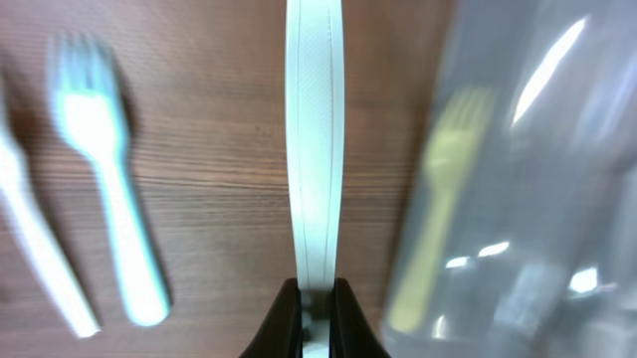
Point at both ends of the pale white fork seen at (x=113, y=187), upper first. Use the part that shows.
(x=72, y=34) and (x=151, y=325)
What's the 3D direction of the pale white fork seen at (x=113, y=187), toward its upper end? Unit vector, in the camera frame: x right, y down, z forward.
[0.00, -0.92, -0.39]
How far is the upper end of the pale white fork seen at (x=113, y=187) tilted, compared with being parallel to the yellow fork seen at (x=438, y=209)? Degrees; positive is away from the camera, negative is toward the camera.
0
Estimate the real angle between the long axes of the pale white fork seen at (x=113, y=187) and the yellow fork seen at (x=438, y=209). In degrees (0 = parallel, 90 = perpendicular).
9°
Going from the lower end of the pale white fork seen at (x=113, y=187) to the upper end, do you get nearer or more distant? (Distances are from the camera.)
nearer
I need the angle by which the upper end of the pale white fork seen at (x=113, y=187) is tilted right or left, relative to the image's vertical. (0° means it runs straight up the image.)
15° left
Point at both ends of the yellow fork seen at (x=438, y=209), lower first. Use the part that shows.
(x=403, y=333) and (x=472, y=85)
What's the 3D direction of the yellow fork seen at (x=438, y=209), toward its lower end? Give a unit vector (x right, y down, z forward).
[-0.13, 0.94, 0.32]
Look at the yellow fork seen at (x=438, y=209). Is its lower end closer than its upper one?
no
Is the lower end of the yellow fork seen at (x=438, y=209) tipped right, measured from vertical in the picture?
no
